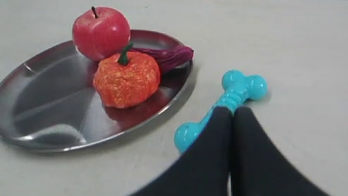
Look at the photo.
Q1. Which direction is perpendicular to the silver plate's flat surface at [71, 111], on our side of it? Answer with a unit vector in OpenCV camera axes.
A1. [-0.16, -0.77, -0.62]

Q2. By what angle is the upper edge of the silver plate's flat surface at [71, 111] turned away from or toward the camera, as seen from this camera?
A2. away by 53 degrees

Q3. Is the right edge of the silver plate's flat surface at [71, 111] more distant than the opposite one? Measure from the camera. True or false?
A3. false

